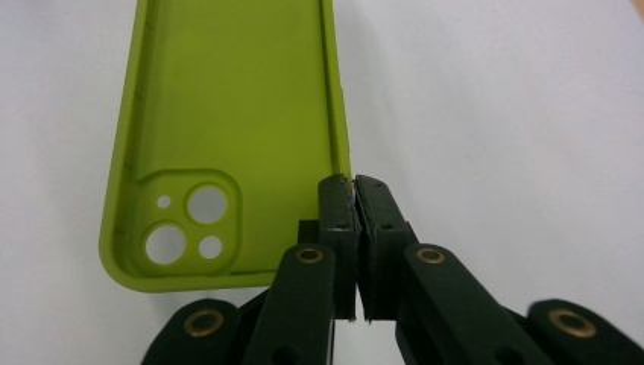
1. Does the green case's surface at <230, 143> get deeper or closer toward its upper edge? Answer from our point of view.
Deeper.
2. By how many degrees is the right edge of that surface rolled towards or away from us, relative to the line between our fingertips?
7° away.
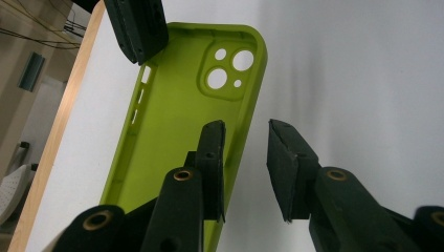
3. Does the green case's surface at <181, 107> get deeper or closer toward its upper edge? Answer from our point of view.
Deeper.
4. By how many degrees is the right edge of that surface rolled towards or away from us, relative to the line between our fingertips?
21° towards.
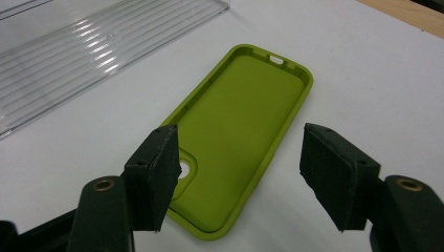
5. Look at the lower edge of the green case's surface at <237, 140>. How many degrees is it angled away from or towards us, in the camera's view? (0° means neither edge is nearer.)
28° towards.
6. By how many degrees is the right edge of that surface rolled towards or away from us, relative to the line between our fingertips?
1° away.
